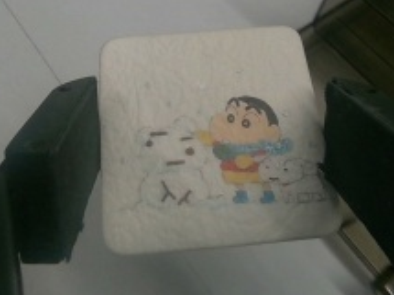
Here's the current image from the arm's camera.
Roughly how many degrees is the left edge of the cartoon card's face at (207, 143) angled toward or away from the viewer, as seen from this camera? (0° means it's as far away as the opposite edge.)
4° toward

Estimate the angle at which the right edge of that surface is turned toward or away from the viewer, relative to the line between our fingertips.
1° toward

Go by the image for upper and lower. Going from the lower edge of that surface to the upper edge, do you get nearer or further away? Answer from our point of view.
further away

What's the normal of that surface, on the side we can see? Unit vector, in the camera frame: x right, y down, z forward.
x=0.04, y=-0.24, z=-0.97

